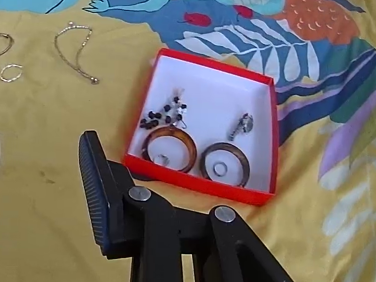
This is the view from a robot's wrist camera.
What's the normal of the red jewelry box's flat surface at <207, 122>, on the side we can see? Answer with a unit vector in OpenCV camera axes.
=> [0.27, -0.53, -0.80]
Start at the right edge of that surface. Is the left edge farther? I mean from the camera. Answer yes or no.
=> No.
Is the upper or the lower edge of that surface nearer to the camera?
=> Lower.
